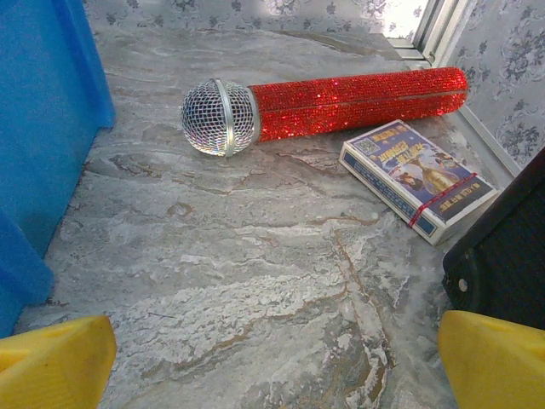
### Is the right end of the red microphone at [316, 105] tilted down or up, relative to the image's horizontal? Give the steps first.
Ends: right [467, 83]; left [182, 126]
Result: Up

